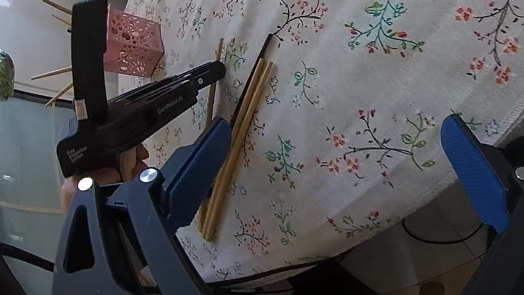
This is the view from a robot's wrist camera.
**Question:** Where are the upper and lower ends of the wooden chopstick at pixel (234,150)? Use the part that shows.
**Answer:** (268,61) and (206,240)

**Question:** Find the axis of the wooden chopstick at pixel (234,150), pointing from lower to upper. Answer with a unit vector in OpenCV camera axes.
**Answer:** (0.34, -0.82, -0.47)

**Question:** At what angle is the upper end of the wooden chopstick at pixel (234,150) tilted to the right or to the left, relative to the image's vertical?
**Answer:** 19° right

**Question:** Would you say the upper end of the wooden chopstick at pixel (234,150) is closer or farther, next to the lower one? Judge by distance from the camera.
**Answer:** Closer

